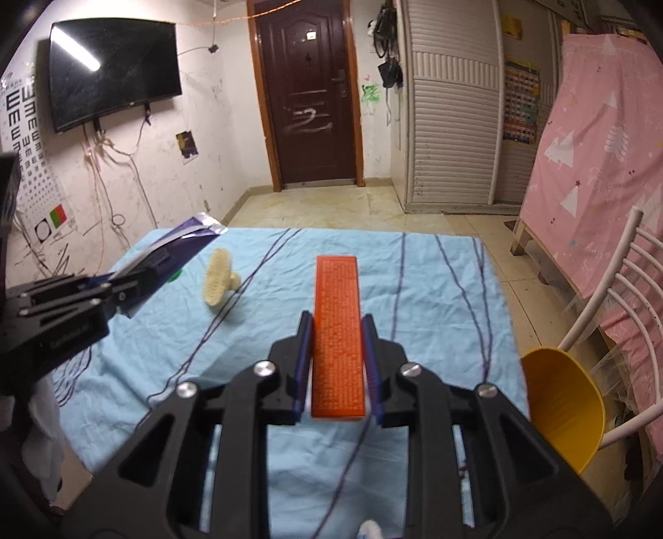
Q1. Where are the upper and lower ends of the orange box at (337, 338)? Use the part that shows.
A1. (335, 255) and (340, 419)

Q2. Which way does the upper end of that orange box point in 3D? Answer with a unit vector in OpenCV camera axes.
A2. x=-0.01, y=-0.75, z=0.66

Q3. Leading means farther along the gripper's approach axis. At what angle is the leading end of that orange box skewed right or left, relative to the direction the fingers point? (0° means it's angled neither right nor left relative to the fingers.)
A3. 2° left

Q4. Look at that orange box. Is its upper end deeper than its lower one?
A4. yes

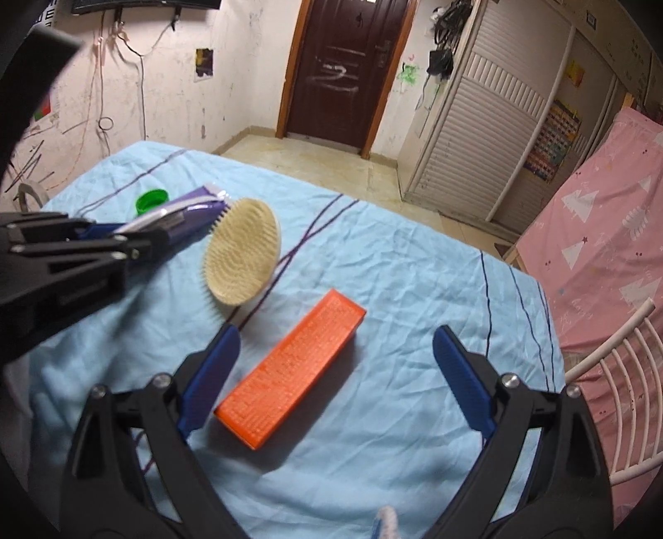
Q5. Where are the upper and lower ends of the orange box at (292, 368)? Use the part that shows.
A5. (349, 297) and (233, 435)

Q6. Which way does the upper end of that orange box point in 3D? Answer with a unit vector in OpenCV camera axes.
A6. x=0.52, y=-0.54, z=0.66

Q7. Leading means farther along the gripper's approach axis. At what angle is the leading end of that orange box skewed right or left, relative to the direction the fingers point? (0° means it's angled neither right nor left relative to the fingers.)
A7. 33° right

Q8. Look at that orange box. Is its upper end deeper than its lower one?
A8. yes

